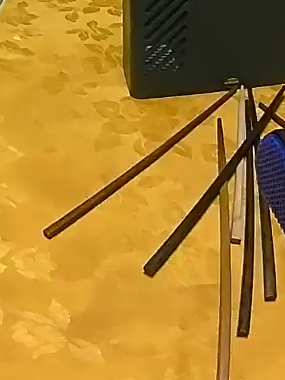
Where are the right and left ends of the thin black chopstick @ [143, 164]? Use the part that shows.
[237, 86] and [44, 235]
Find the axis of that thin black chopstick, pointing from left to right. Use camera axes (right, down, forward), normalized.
x=0.66, y=-0.54, z=0.52
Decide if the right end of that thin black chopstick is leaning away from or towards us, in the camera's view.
away from us
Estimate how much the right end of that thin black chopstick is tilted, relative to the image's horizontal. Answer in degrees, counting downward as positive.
-38
